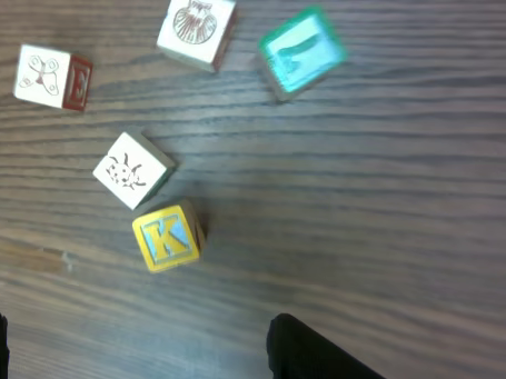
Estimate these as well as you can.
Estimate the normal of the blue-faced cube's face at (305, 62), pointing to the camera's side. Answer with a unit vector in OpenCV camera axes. [-0.01, 0.13, -0.99]
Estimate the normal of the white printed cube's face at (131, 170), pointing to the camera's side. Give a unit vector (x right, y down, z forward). [0.00, 0.12, -0.99]
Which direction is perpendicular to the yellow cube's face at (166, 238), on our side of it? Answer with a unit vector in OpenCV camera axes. [0.00, 0.16, -0.99]
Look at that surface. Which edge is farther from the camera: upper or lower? lower
